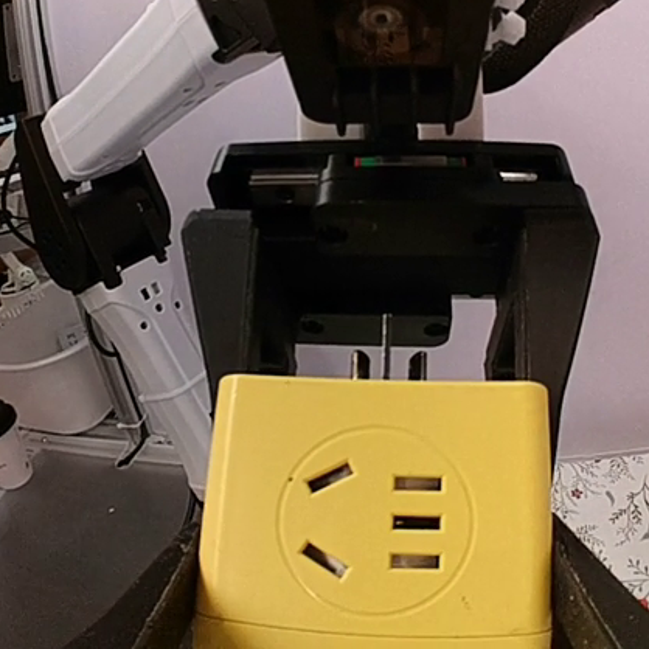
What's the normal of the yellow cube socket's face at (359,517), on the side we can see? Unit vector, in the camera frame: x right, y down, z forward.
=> x=-0.11, y=-0.33, z=-0.94
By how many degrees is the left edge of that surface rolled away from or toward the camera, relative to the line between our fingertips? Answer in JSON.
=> {"direction": "away", "degrees": 2}
